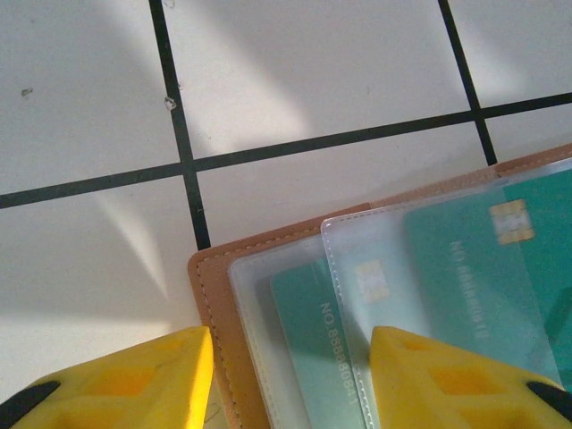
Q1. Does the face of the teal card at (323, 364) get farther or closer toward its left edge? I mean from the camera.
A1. closer

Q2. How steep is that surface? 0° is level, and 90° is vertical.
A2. 6°

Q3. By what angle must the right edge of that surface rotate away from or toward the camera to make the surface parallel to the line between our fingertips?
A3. turn it 4° toward the camera

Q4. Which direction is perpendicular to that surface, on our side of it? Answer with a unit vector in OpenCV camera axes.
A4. [0.07, -0.06, -1.00]

